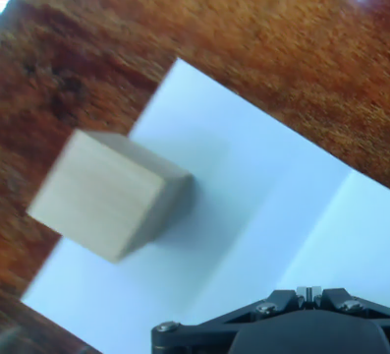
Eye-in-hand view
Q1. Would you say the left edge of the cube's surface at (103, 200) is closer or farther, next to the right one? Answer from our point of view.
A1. farther

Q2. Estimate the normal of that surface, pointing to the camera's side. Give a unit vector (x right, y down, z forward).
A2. [-0.26, 0.08, -0.96]

